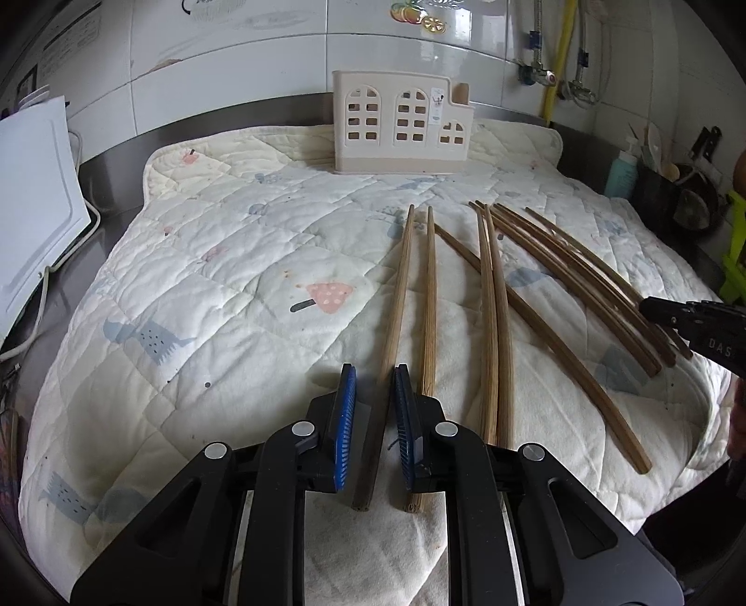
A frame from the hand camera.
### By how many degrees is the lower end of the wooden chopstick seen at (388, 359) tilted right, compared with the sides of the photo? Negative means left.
-10

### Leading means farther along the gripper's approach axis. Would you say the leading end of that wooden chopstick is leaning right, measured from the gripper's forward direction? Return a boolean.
true

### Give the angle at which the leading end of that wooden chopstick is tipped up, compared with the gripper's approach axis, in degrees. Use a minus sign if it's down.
28

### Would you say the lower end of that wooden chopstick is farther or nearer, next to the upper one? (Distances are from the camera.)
nearer

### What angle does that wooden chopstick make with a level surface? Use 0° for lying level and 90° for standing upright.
1 deg

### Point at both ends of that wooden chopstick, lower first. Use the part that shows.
(360, 510) and (412, 205)

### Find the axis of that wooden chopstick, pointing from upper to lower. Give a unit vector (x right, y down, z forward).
x=-0.17, y=0.67, z=-0.72

